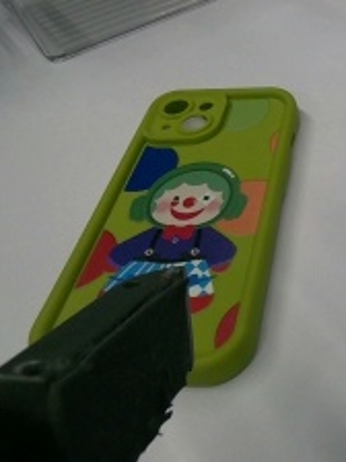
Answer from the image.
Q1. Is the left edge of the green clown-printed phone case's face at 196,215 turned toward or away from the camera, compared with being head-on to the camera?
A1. away

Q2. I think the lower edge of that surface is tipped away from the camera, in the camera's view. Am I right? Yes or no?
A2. no

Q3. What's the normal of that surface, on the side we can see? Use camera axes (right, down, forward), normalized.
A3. [-0.37, -0.63, -0.69]

